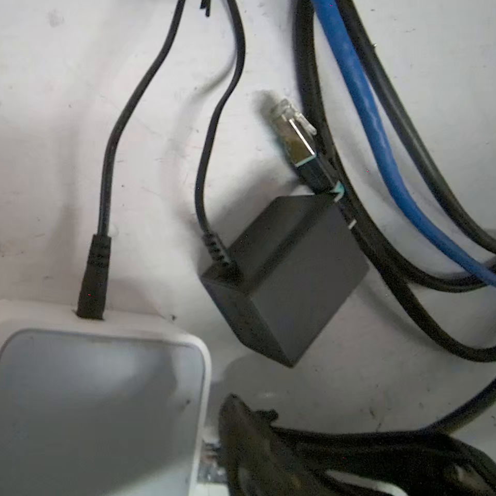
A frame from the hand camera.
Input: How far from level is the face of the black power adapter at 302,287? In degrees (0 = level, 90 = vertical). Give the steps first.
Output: Normal (right, down, forward): [0.65, 0.09, -0.75]
Up: [0.68, 0.09, -0.73]
Result: 2°
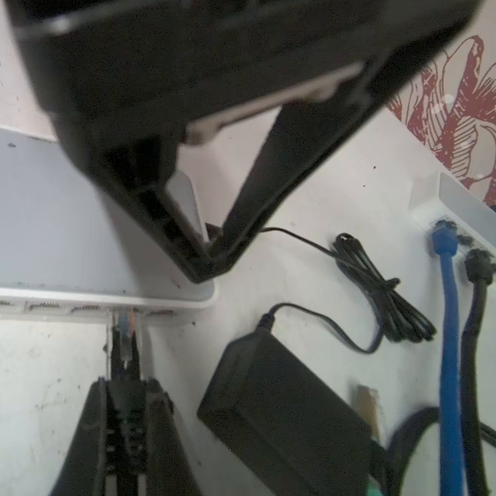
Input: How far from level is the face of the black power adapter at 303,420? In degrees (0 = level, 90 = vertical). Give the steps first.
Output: Normal (right, down, forward): [0.61, -0.48, -0.63]
Up: [0.61, -0.48, -0.63]
Result: 0°
